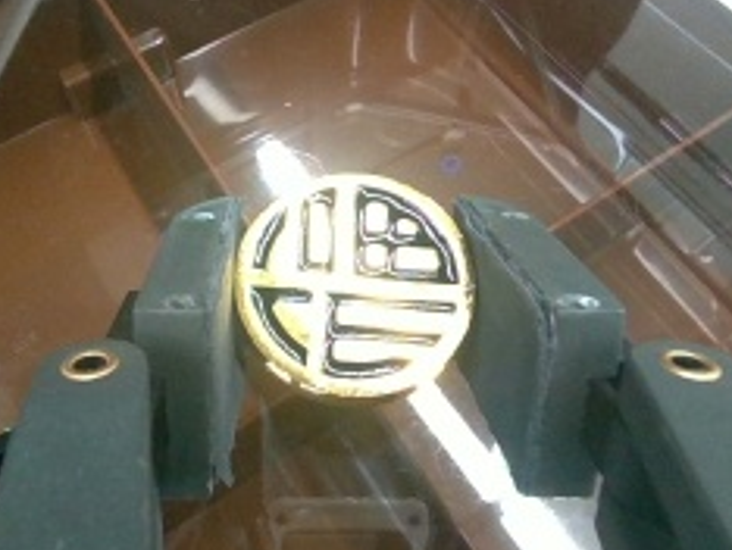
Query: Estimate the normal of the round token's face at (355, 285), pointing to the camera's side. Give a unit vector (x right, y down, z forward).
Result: [0.04, -0.28, -0.96]
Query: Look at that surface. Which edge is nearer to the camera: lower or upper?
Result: The lower edge
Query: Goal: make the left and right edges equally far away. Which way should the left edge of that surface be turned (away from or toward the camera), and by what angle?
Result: Turn it away from the camera by 1 deg
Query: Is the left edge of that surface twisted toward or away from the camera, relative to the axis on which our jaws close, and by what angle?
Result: Away from the camera by 4 deg
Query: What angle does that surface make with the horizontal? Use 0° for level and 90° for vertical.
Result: 7 deg
